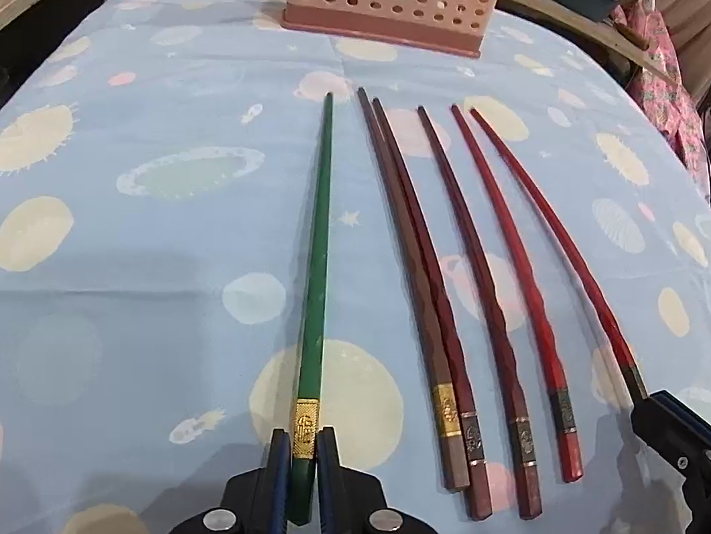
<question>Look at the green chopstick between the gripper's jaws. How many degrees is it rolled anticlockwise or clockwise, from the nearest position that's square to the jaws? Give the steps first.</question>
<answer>Ends: upper (329, 93); lower (298, 525)
Axis, lower to upper (right, down, forward): [0.01, -0.79, 0.62]
Fingers: [-0.13, -0.11, 0.98]
Result: 6° clockwise</answer>
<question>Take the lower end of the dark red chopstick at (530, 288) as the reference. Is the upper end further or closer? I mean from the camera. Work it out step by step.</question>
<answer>Ends: upper (453, 106); lower (573, 481)
Axis, lower to upper (right, down, forward): [-0.10, -0.82, 0.57]
Result: further</answer>
